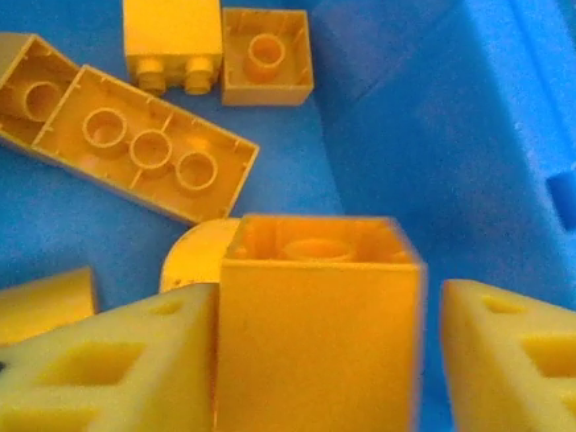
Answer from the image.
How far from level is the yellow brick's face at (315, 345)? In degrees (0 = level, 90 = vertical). 23 degrees.
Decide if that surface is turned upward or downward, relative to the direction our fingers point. Up.
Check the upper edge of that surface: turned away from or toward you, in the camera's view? Toward.
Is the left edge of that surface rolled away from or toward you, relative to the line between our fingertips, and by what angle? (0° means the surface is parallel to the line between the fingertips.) 3 degrees toward.
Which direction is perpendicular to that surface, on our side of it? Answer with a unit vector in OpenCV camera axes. [-0.03, 0.27, -0.96]
